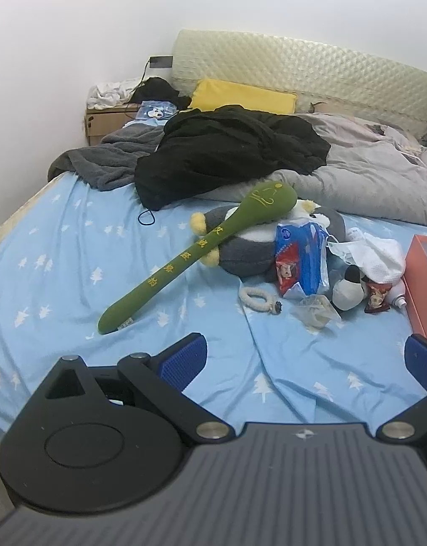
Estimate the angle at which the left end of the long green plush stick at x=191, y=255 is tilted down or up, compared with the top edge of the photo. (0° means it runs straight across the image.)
37° down
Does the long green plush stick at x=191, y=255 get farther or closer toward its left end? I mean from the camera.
closer
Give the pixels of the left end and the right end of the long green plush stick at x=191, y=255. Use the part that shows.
x=98, y=331 and x=290, y=184
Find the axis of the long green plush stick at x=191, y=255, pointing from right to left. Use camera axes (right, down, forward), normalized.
x=-0.76, y=0.60, z=-0.23
